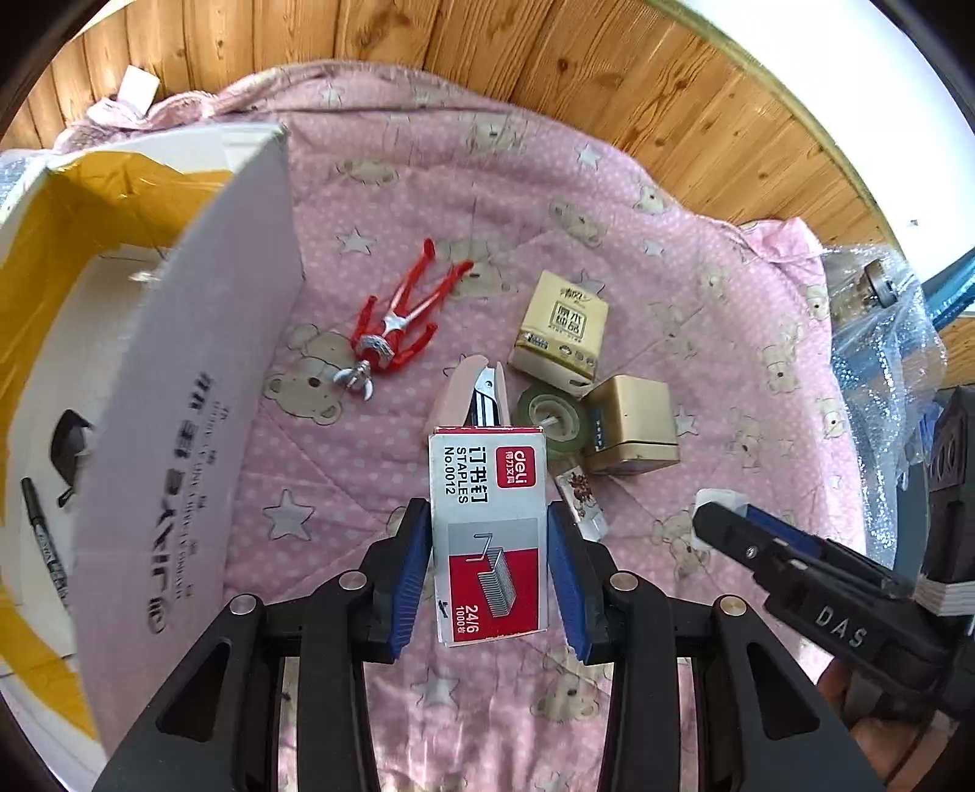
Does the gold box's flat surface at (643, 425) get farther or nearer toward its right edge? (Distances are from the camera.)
Farther
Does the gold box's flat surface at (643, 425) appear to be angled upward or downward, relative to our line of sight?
Up
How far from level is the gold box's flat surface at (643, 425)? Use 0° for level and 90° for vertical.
3°
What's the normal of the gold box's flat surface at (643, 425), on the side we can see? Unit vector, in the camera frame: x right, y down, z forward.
x=0.27, y=-0.36, z=-0.89
